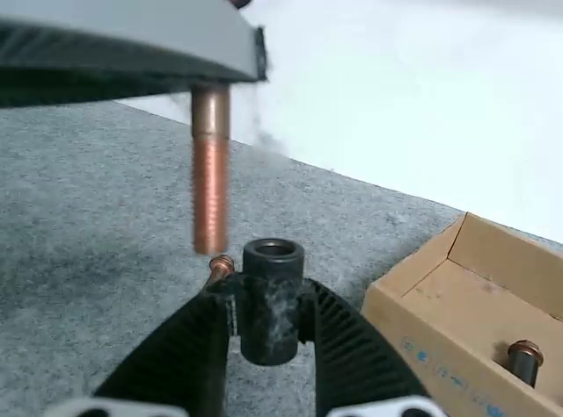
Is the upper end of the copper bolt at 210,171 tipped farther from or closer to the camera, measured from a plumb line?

Farther.

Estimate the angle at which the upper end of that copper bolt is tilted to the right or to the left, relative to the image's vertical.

Left by 1 deg.

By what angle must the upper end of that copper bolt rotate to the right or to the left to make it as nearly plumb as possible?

Turn it right by 1 deg.

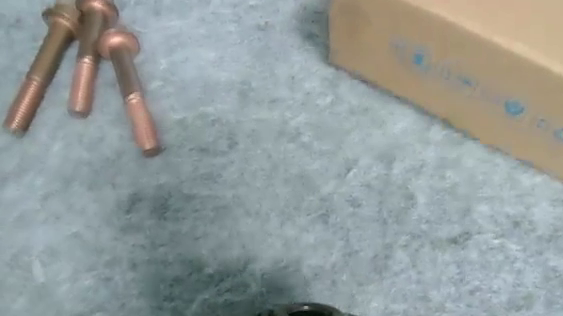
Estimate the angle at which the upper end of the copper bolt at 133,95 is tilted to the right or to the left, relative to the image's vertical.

Left by 17 deg.

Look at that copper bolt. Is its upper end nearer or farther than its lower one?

Farther.

